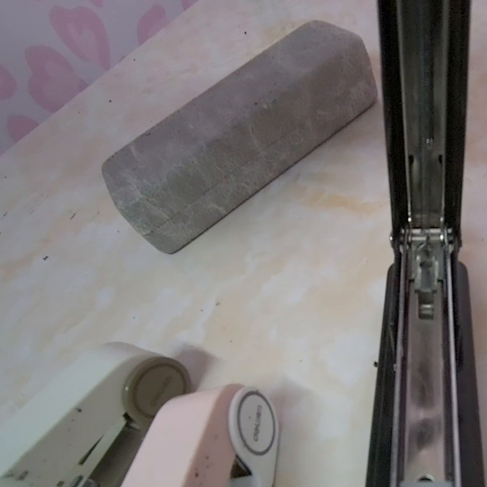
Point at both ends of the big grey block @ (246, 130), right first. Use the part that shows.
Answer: (363, 43) and (126, 219)
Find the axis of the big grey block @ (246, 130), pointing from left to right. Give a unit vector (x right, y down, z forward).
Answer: x=0.78, y=-0.62, z=-0.04
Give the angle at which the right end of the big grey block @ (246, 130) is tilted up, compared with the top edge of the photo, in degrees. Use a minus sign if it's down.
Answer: 37
